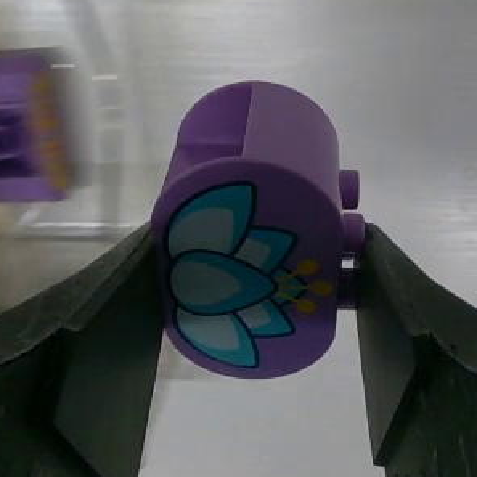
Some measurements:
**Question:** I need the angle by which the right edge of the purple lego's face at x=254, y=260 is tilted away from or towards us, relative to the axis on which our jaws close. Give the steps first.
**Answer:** Normal (right, down, forward): (-0.10, 0.65, -0.76)
Line between the fingertips: (1.00, 0.01, -0.08)
Result: towards us by 2°

